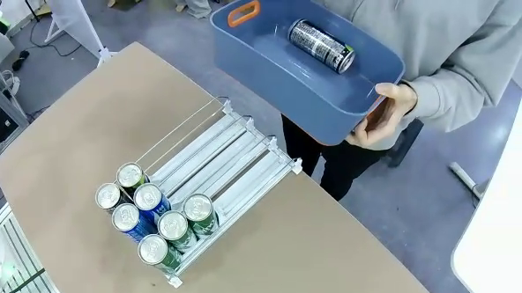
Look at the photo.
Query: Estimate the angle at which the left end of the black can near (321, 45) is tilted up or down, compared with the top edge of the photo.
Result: 32° up
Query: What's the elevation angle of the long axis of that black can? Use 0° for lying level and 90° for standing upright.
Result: 1°
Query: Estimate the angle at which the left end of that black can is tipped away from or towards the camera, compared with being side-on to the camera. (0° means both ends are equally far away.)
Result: 19° away from the camera
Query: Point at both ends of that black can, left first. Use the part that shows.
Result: (290, 27) and (350, 65)
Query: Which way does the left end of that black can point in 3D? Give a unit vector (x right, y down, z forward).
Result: x=-0.75, y=-0.60, z=0.29
